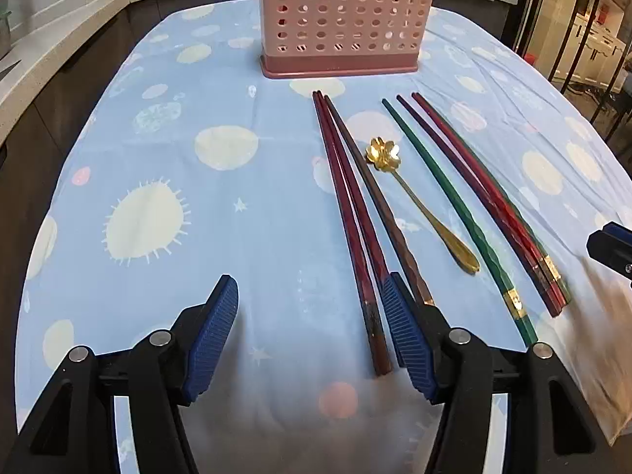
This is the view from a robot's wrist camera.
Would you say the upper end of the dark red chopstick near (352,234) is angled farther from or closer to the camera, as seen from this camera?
Farther
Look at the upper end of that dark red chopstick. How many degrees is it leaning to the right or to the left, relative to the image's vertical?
Left by 14°
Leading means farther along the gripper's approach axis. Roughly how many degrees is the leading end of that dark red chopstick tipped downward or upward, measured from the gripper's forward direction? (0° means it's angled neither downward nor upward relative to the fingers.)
Up by 36°
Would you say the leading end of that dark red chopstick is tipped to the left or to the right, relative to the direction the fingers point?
Left
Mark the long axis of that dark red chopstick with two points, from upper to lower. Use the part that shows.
(314,94) and (383,374)
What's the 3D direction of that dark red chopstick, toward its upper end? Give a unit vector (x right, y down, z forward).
[-0.14, -0.85, 0.51]
